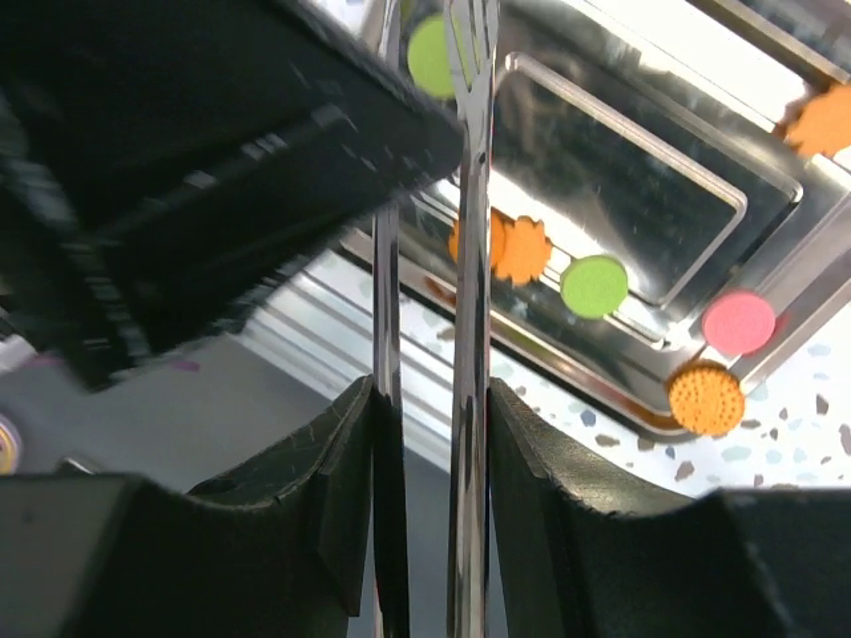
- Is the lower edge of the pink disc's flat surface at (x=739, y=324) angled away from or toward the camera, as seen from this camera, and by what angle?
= Away by 22°
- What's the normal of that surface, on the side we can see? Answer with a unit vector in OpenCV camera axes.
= (-0.22, 0.35, -0.91)
